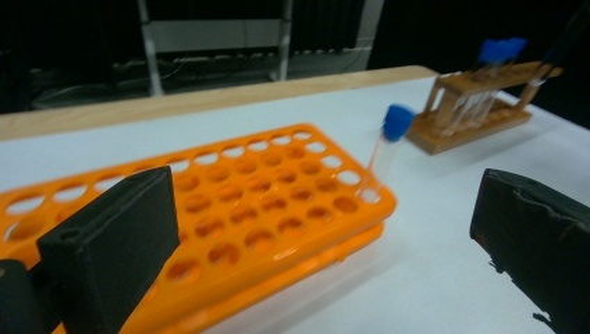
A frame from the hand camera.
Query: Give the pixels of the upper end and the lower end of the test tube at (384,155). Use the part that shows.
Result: (403,106) and (365,201)
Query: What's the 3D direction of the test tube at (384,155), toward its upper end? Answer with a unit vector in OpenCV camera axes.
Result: x=0.12, y=-0.75, z=-0.65
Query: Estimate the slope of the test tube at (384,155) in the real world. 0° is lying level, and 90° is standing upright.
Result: 88°
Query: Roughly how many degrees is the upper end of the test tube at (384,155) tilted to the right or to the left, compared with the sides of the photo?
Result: 22° to the right
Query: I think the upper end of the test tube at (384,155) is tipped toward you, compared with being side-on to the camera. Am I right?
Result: yes
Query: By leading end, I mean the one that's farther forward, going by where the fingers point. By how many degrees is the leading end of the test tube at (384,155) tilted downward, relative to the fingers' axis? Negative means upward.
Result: 68
